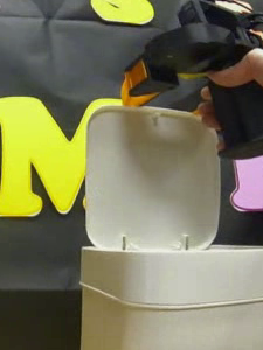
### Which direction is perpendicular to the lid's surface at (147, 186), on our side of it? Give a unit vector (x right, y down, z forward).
[0.34, -0.13, -0.93]

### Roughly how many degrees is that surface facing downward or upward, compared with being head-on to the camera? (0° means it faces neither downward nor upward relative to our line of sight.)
6 degrees up.

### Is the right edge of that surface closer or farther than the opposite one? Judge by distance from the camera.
Farther.

